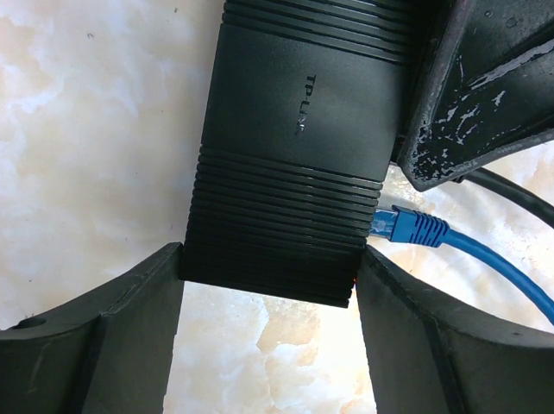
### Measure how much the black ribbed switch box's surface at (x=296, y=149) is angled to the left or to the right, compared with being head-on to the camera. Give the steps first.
Normal (right, down, forward): (0.06, 0.26, -0.96)
Result: 6 degrees to the right

